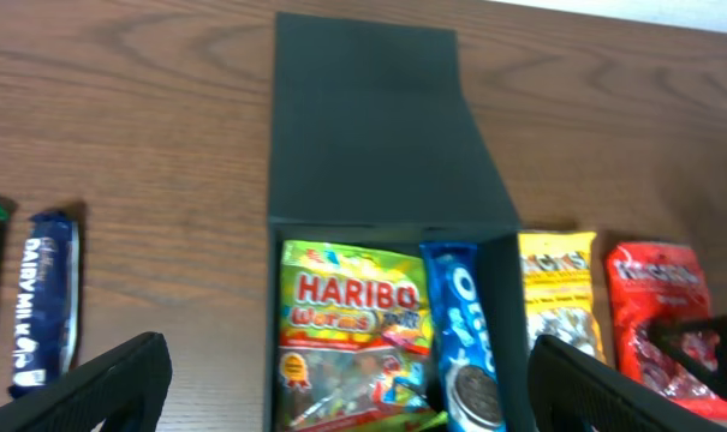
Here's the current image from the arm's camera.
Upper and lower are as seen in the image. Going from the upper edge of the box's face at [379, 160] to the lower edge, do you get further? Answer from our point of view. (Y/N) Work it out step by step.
Normal (right, down, forward): (0.18, -0.61, -0.77)
Result: N

